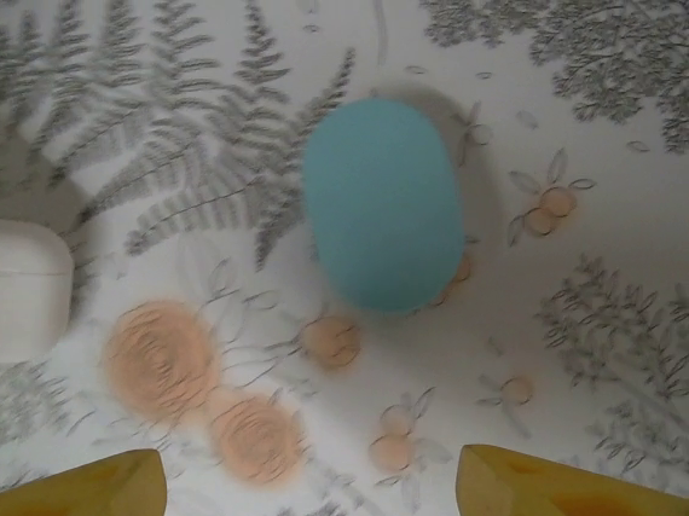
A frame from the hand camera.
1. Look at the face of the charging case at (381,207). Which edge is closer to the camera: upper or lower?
lower
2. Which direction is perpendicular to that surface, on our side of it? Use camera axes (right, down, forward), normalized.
x=-0.08, y=-0.09, z=-0.99
